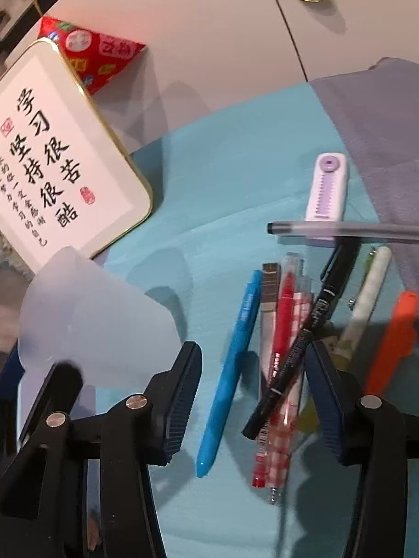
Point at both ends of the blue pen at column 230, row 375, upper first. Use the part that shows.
column 260, row 270 and column 200, row 477
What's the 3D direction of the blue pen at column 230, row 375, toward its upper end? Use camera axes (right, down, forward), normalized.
(0.31, -0.91, 0.27)
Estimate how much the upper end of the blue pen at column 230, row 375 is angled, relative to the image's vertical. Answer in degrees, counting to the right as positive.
16
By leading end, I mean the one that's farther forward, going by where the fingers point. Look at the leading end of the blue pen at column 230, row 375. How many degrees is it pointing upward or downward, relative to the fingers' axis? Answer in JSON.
{"direction": "up", "degrees": 56}
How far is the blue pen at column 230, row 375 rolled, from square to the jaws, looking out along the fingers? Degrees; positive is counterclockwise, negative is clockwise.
-18
